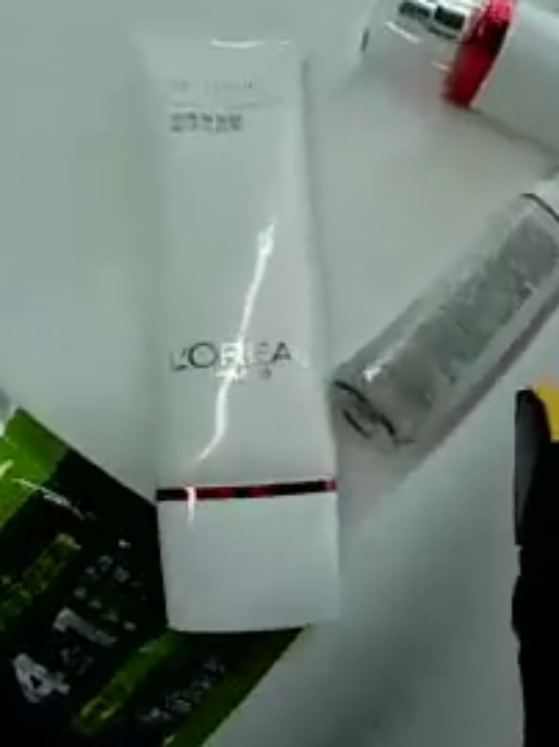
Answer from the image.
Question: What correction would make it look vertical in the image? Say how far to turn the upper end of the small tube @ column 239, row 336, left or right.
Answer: turn it right by 2 degrees

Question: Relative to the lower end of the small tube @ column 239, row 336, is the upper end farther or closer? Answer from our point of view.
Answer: farther

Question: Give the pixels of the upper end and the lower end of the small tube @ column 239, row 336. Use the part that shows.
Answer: column 231, row 36 and column 249, row 630

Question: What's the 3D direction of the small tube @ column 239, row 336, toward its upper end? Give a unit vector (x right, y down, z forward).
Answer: (-0.06, -0.94, 0.33)

